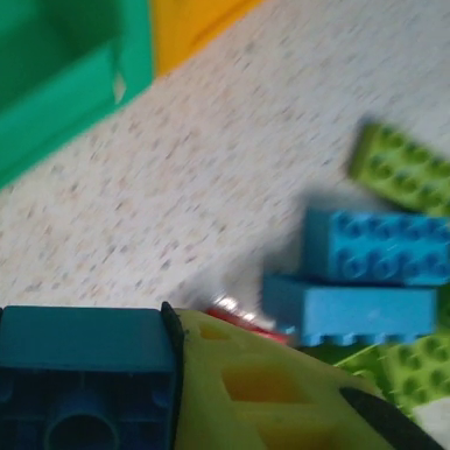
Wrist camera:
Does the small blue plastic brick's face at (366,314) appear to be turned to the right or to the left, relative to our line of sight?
to the right

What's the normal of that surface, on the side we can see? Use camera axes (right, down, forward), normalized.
(0.49, 0.07, -0.87)

